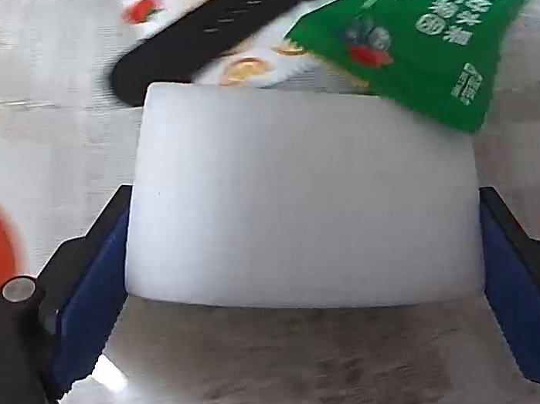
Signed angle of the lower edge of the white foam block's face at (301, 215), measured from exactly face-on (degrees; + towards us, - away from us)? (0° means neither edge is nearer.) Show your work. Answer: Normal (right, down, forward): (0.05, -0.16, -0.99)
Result: 8
